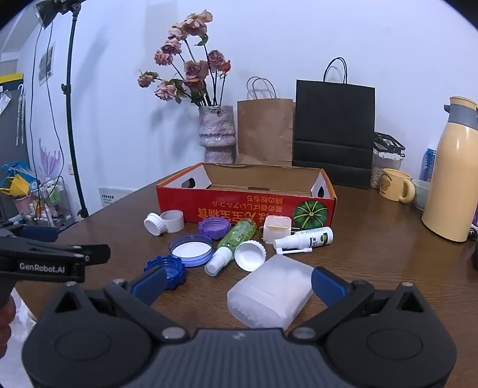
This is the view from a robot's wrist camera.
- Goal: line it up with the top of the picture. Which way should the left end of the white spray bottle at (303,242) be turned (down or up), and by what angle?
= turn it up by 14°
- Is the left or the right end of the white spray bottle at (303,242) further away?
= the right end
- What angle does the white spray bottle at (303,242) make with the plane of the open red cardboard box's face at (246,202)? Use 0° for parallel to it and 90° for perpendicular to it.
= 23°
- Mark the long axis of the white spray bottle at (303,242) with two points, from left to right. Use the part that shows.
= (273,249) and (333,234)
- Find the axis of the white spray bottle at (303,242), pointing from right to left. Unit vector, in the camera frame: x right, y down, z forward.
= [-0.98, 0.19, -0.10]
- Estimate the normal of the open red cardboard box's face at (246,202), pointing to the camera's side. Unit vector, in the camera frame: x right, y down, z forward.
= [-0.24, 0.37, -0.90]
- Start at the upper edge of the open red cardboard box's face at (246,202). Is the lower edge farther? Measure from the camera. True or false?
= true
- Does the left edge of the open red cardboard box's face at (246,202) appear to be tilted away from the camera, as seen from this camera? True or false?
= true
